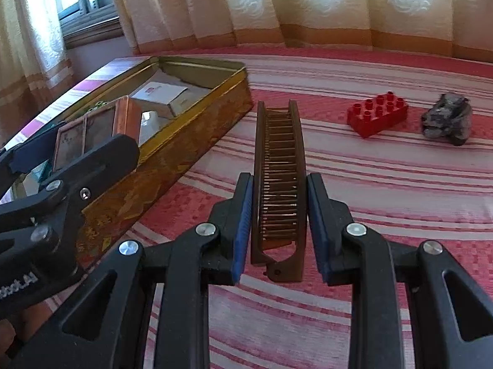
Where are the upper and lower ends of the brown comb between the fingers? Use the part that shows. (279, 101) and (278, 282)
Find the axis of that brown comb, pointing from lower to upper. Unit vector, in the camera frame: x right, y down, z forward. x=0.07, y=-0.91, z=0.40
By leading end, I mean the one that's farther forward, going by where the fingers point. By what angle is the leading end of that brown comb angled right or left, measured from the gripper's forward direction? 0°
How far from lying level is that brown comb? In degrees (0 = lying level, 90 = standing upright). 16°
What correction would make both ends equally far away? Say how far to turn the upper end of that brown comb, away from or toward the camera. turn it 25° toward the camera
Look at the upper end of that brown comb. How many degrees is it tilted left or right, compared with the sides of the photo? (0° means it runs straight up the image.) 0°
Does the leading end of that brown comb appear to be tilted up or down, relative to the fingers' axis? up
